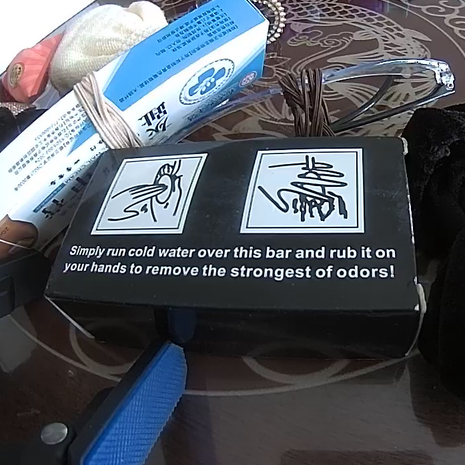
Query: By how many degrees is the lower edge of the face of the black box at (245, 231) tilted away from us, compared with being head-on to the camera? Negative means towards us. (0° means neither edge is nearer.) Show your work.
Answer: Normal (right, down, forward): x=-0.25, y=-0.56, z=-0.79
Result: -35
